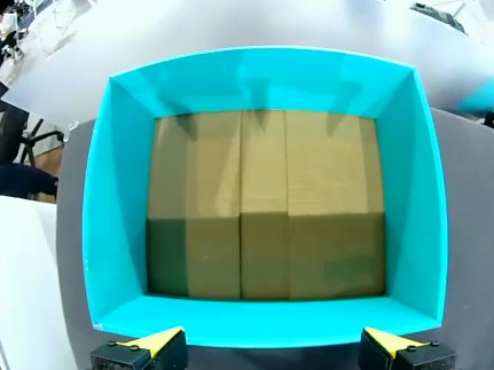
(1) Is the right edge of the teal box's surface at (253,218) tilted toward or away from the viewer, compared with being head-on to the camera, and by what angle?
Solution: toward by 4 deg
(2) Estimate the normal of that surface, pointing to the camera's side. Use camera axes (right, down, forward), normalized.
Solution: x=-0.10, y=-0.22, z=-0.97
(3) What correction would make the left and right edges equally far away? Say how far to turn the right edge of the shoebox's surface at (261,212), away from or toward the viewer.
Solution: turn it away from the viewer by 2 deg
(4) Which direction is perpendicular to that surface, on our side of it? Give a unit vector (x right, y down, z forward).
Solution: x=-0.10, y=-0.22, z=-0.97
